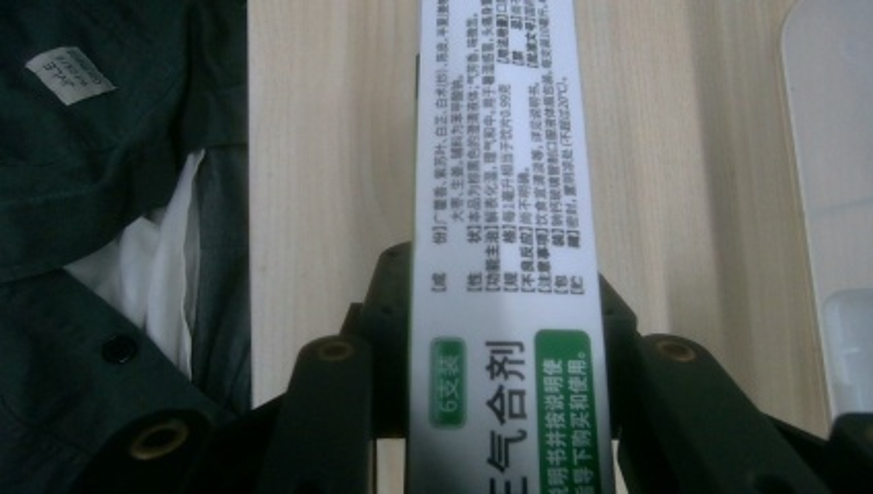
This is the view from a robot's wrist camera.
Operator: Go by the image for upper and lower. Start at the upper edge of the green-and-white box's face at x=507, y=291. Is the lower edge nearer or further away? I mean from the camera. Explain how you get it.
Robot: Normal (right, down, forward): x=0.05, y=-0.29, z=-0.96
Result: Nearer
